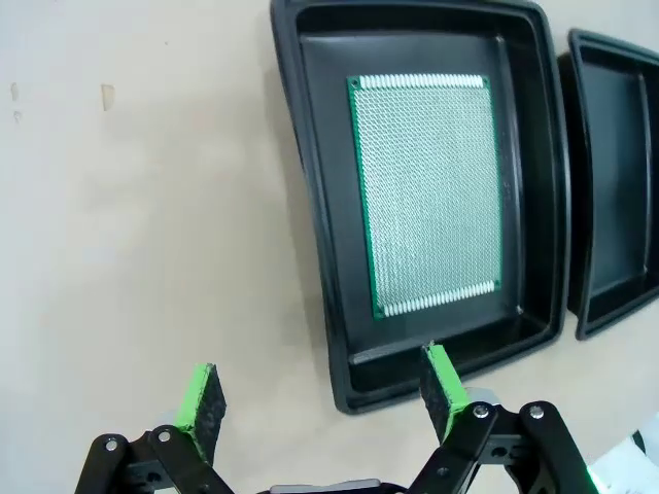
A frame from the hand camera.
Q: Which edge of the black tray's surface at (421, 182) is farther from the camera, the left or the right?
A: Right.
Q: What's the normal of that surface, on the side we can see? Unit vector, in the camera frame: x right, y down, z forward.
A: x=0.20, y=0.22, z=-0.95
